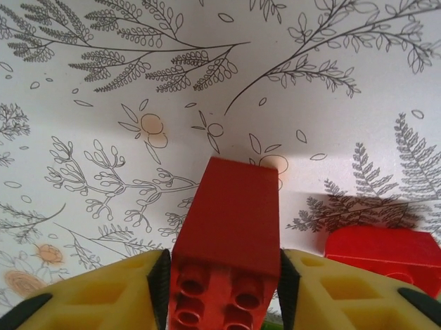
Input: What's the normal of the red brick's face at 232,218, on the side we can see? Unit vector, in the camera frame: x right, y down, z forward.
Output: x=0.12, y=-0.84, z=-0.53
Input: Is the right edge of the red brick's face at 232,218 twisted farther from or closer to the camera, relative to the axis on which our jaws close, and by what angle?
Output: Farther from the camera by 8°
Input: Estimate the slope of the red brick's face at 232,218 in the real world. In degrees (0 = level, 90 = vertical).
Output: 89°
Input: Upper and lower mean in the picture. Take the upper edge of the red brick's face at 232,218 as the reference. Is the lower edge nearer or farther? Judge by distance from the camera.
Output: Nearer
